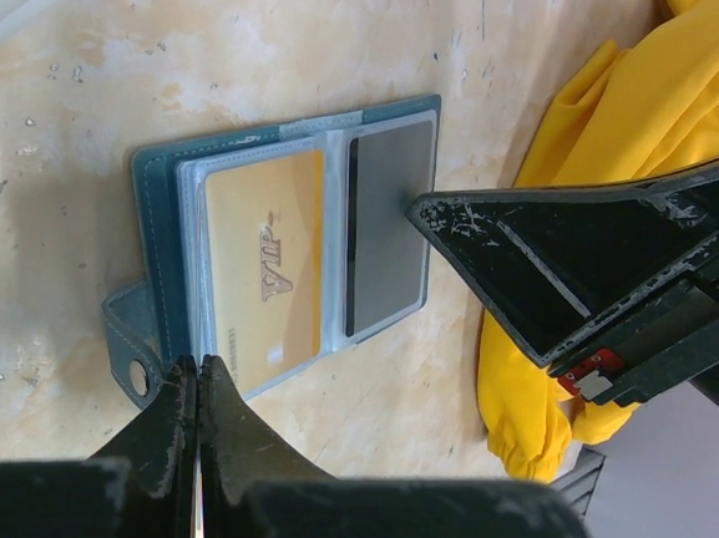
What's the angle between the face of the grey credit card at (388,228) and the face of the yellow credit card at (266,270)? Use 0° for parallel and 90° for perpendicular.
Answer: 0 deg
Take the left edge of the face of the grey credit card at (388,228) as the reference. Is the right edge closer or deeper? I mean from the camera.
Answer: deeper
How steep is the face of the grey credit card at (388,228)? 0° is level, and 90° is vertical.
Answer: 1 deg
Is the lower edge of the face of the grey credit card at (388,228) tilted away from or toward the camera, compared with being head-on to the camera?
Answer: away
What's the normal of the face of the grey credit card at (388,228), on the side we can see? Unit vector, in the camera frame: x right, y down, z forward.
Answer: [0.79, 0.23, -0.57]
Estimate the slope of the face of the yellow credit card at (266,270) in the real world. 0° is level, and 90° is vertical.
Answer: 2 deg
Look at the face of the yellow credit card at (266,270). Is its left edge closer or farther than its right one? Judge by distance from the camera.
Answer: closer
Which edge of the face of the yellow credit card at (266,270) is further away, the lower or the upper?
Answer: lower
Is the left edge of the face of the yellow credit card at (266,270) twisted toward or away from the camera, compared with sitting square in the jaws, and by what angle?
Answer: toward by 37 deg
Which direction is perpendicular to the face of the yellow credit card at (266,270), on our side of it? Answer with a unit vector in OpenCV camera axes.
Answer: [0.79, 0.22, -0.57]
